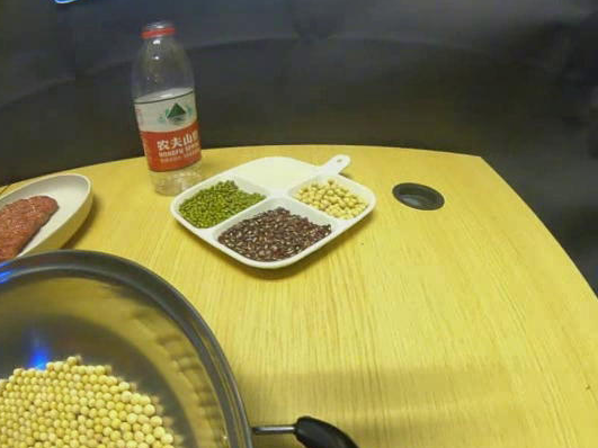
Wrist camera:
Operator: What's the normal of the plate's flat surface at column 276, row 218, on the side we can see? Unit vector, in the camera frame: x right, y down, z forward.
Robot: x=-0.05, y=-0.80, z=-0.60
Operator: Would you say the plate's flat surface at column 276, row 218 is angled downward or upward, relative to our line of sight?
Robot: upward
